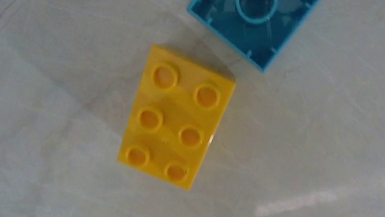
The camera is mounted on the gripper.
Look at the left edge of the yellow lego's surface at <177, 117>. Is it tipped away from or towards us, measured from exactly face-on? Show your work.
Normal (right, down, forward): (-0.17, 0.20, -0.96)
Result: away
